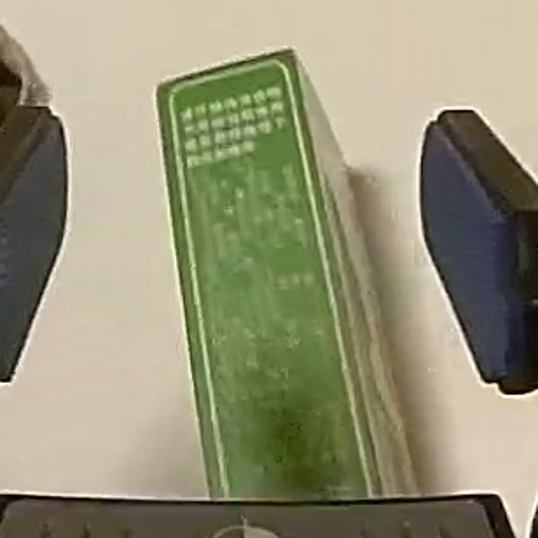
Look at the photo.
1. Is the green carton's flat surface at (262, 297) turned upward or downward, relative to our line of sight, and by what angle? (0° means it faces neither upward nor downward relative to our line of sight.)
Up by 22 deg.
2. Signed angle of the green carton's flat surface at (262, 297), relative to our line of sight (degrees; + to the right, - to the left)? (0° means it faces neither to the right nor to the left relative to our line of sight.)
-16
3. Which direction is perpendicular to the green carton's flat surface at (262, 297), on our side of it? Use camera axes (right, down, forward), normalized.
[-0.25, -0.39, -0.89]
